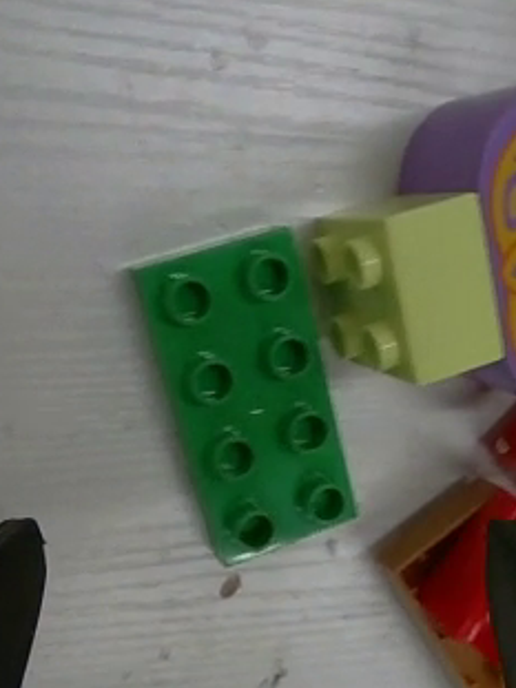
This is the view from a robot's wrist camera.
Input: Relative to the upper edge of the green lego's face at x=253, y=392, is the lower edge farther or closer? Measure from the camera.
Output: Farther.
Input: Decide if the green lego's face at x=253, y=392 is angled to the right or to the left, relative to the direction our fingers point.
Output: To the right.
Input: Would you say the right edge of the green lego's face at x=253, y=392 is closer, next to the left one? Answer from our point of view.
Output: No.
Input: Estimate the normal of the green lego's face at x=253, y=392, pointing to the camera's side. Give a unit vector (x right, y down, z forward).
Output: (0.29, 0.13, -0.95)
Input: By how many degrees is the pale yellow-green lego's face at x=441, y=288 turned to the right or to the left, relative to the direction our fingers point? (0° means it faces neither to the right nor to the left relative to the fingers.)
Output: 21 deg to the right.
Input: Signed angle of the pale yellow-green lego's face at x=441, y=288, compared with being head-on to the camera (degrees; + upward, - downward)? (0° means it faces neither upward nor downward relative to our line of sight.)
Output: -6
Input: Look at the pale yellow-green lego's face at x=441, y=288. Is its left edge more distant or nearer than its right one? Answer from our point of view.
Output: Nearer.
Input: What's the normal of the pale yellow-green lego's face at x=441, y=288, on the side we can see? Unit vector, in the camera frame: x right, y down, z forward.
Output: (0.27, 0.15, -0.95)
